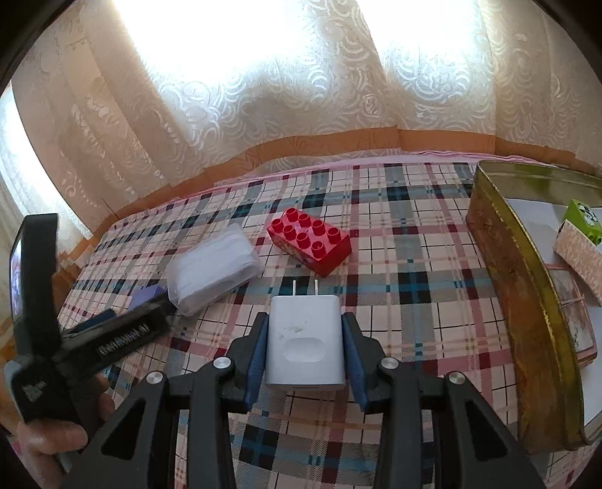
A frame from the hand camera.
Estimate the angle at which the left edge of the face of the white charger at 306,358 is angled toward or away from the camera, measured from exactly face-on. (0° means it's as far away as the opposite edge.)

2 deg away

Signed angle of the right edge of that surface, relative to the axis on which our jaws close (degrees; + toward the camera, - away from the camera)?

3

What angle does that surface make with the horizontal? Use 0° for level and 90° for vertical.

16 deg

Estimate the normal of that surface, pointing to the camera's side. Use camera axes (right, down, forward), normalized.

[-0.06, -0.56, -0.82]

